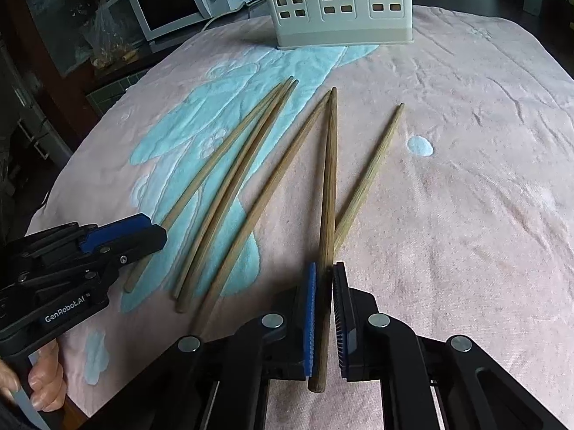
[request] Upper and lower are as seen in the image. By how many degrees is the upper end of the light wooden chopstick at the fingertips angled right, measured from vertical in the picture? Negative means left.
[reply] 3
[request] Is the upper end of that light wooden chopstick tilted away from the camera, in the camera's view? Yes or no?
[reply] yes
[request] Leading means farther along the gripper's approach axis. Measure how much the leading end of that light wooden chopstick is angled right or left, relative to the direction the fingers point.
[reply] 4 degrees right
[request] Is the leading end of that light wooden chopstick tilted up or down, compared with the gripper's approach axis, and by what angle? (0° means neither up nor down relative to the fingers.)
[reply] 37 degrees up
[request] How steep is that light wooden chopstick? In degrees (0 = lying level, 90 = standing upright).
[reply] 3 degrees
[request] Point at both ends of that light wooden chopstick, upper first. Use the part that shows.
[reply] (333, 87) and (318, 392)
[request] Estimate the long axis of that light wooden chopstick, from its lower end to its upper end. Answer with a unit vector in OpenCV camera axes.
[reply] x=0.13, y=-0.81, z=0.57
